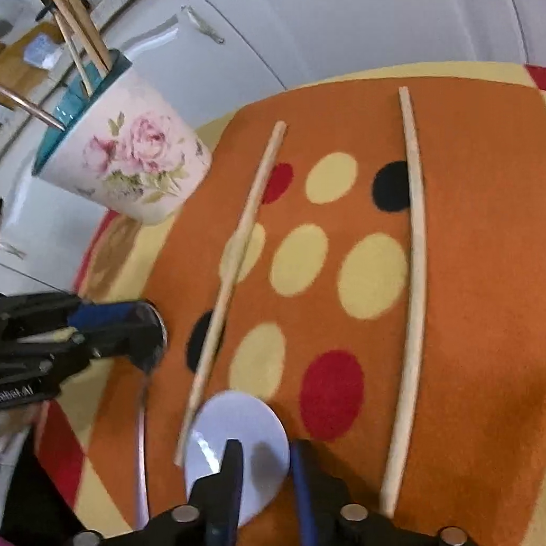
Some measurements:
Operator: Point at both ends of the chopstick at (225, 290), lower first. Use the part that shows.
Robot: (179, 465) and (282, 121)
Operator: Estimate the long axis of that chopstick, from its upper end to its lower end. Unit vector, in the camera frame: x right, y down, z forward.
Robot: [-0.23, 0.88, -0.42]
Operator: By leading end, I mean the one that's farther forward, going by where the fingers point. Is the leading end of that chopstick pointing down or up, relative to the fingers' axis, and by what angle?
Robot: 67 degrees up
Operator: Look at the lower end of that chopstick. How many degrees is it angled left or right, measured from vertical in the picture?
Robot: 17 degrees left
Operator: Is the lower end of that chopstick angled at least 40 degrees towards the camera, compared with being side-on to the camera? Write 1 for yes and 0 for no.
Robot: 0
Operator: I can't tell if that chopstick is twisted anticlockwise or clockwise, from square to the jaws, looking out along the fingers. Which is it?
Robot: clockwise
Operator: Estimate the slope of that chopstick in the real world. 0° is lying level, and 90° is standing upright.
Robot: 0 degrees
